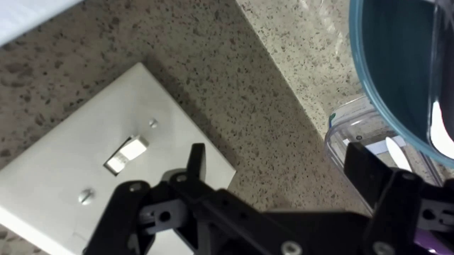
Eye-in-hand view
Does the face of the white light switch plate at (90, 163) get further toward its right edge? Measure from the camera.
Yes
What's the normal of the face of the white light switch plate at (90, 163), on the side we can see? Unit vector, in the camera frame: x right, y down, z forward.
[0.70, -0.23, -0.68]
